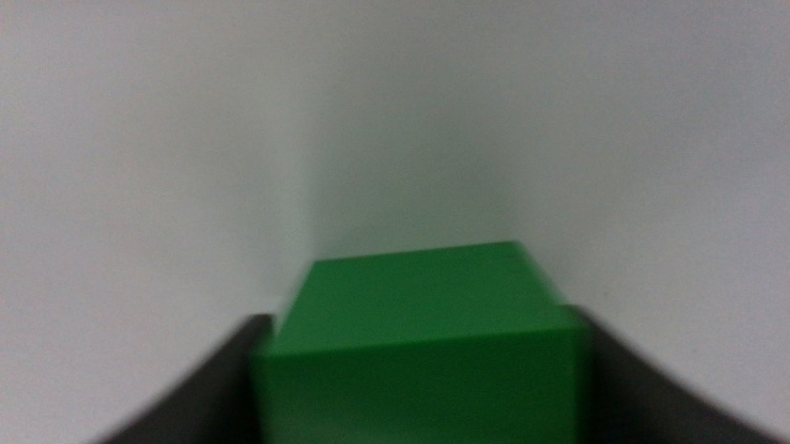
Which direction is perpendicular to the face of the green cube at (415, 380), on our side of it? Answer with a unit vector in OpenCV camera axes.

(0.03, 0.21, -0.98)

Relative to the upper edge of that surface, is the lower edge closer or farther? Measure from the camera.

Farther

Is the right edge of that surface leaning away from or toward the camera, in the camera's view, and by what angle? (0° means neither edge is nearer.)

Away from the camera by 4°

